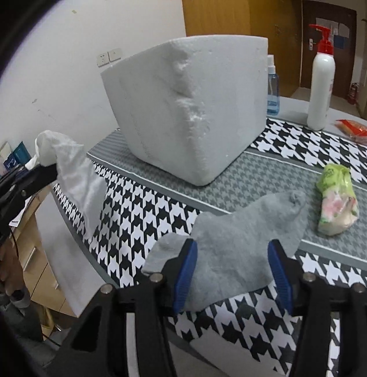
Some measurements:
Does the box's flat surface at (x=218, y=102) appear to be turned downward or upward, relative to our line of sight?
down
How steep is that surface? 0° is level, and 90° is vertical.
89 deg
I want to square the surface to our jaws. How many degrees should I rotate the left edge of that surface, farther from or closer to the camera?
turn it farther from the camera by 57 deg
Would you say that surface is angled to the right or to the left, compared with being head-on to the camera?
right
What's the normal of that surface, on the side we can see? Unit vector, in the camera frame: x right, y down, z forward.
(0.70, 0.36, -0.62)
